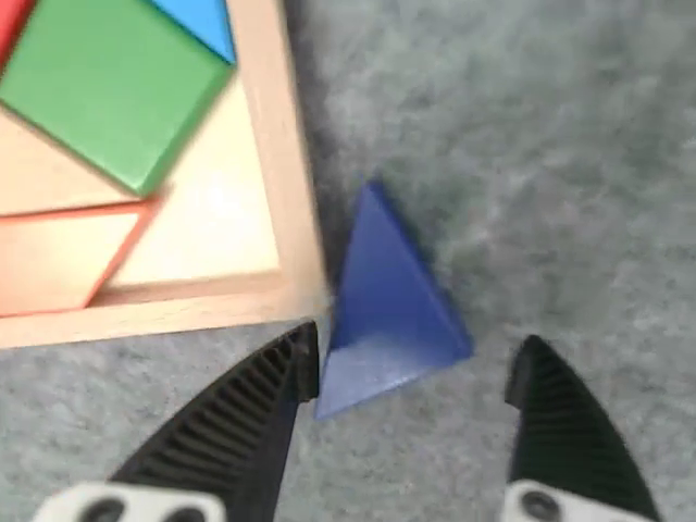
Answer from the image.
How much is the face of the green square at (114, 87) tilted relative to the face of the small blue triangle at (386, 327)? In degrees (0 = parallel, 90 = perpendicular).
4 degrees.
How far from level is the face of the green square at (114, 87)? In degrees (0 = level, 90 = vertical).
3 degrees.
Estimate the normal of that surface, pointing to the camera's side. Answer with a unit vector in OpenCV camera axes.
x=-0.02, y=0.39, z=-0.92
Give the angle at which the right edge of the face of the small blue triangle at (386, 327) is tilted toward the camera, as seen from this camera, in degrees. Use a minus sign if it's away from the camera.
1
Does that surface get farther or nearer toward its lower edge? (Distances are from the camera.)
Farther.
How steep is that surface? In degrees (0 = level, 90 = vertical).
5 degrees.
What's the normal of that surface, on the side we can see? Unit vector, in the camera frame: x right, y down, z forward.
x=-0.09, y=0.39, z=-0.92
